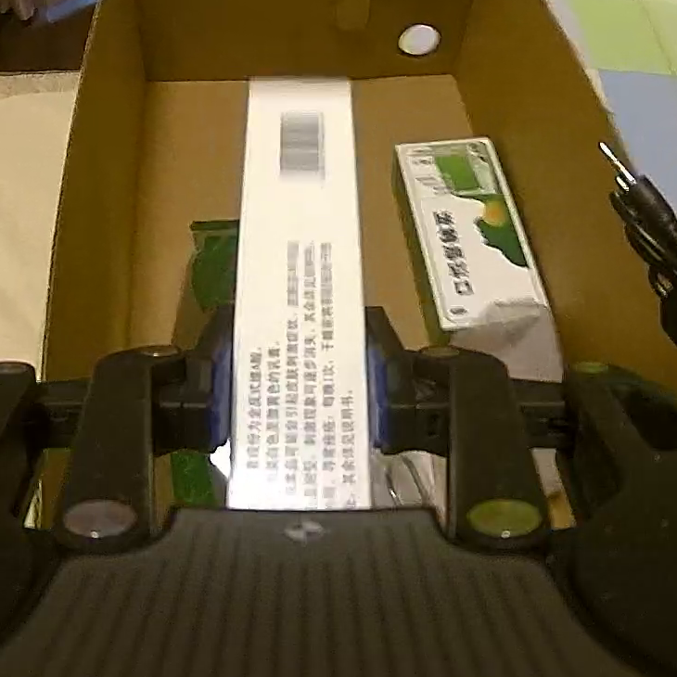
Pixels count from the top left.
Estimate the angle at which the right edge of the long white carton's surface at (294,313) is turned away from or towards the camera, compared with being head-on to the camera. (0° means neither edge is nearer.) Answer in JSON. {"direction": "away", "degrees": 3}
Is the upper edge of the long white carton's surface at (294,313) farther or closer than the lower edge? farther
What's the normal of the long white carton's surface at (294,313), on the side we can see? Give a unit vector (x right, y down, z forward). x=0.10, y=-0.36, z=-0.93
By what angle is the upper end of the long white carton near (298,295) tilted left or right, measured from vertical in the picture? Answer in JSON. {"direction": "none", "degrees": 0}
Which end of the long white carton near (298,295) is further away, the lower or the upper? the upper end
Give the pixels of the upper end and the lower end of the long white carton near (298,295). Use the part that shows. (297,78) and (300,511)
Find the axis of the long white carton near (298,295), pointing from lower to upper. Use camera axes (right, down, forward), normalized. x=-0.03, y=-0.93, z=0.36
